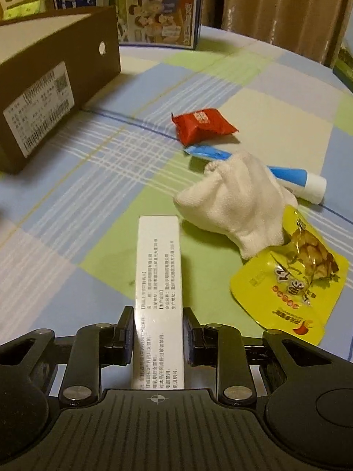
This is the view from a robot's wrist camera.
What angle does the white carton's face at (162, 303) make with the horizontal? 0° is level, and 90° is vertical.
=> 2 degrees.
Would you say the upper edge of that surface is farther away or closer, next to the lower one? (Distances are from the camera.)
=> Farther away.
